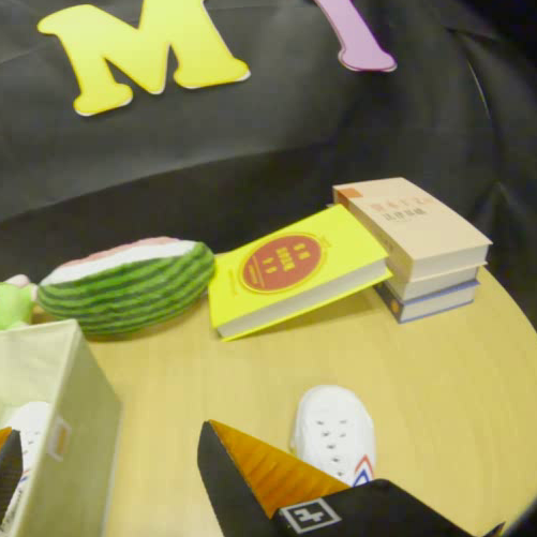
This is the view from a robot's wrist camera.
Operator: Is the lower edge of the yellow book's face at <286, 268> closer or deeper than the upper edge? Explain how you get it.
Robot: Normal (right, down, forward): [-0.38, -0.68, -0.63]
Result: closer
